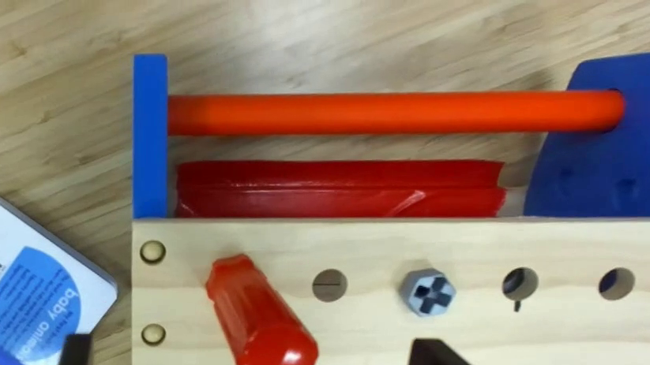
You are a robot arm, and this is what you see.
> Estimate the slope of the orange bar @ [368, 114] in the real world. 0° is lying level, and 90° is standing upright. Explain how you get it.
Ends: left [168, 116]; right [623, 111]
Axis, right to left (right, down, forward): x=-0.95, y=-0.01, z=-0.30
Up: x=0.29, y=0.13, z=-0.95
Result: 1 deg
